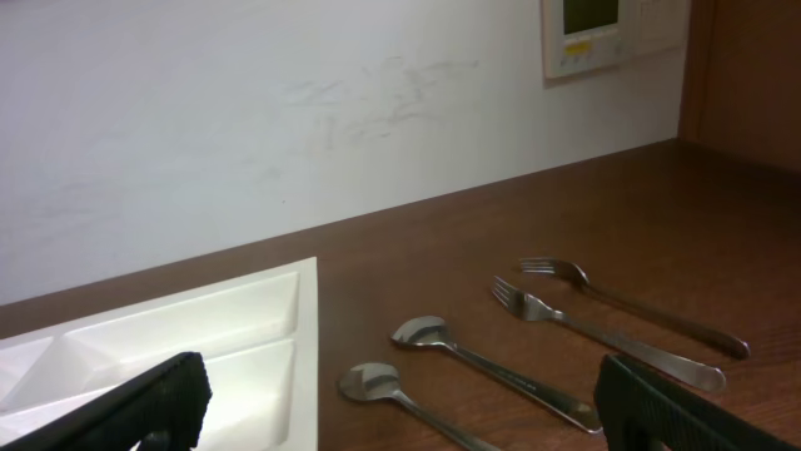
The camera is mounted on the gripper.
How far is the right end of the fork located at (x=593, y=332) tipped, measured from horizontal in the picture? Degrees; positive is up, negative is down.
-22

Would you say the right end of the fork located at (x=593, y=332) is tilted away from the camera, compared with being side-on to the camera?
No.

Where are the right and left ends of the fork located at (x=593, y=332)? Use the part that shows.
(x=725, y=386) and (x=491, y=290)

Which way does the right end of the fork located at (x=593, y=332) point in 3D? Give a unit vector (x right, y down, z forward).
[0.67, 0.22, -0.71]

